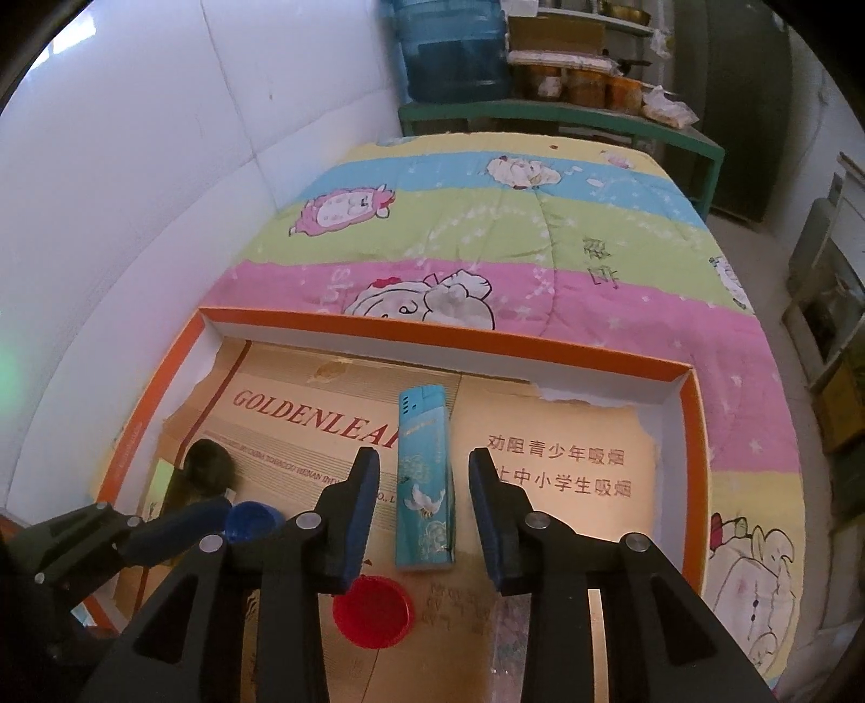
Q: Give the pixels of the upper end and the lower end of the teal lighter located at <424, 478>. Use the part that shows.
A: <422, 385> and <426, 569>
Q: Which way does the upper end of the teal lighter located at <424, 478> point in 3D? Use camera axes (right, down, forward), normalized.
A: [-0.03, -0.75, 0.66]
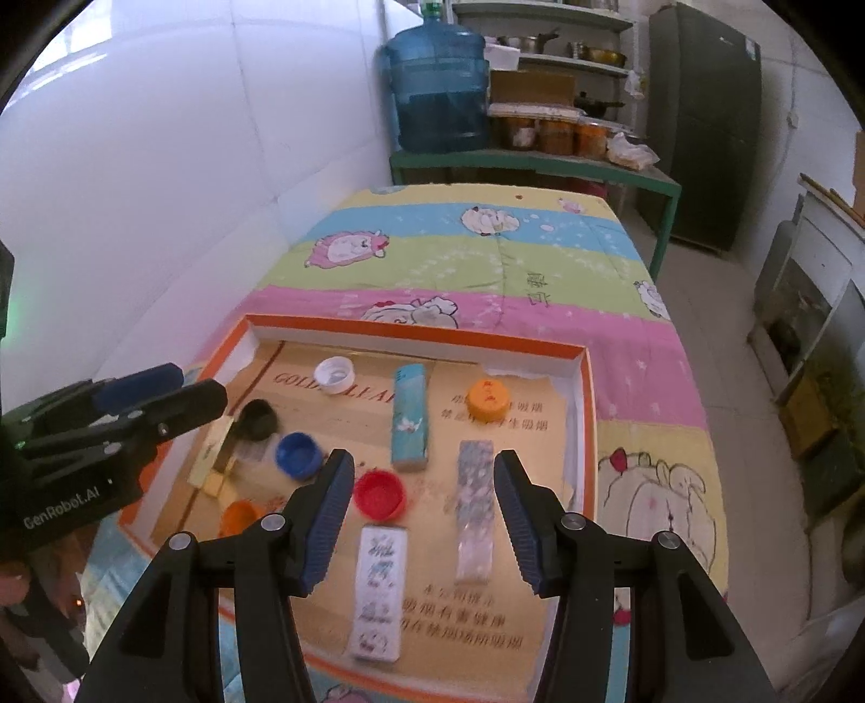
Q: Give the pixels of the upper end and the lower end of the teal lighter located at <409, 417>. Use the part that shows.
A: <411, 363> and <408, 472>
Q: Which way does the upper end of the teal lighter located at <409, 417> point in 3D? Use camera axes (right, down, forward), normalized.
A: [-0.02, -0.68, 0.73]
